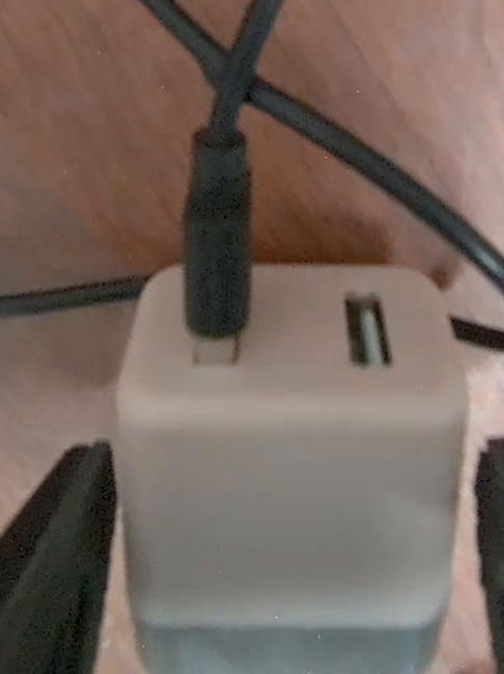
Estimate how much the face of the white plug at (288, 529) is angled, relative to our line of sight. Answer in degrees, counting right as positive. 0
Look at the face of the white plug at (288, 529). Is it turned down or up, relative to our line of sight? down
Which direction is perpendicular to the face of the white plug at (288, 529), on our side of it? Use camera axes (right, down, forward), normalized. (-0.05, 0.55, -0.84)
